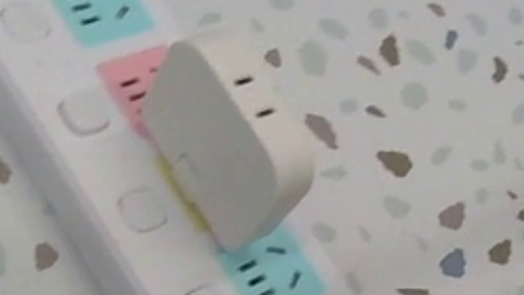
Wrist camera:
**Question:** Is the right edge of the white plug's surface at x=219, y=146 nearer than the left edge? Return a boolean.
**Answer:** true

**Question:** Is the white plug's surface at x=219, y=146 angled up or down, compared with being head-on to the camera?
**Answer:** down

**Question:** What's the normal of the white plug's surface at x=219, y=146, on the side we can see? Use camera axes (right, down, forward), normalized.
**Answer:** x=-0.74, y=0.29, z=-0.60

